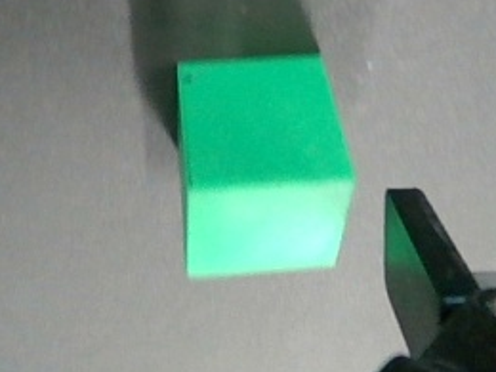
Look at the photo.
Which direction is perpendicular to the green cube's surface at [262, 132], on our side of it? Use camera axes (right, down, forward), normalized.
[0.04, -0.46, -0.89]
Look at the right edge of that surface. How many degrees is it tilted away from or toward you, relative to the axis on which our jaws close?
1 degree away.
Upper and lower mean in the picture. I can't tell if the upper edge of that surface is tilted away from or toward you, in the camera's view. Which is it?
Away.
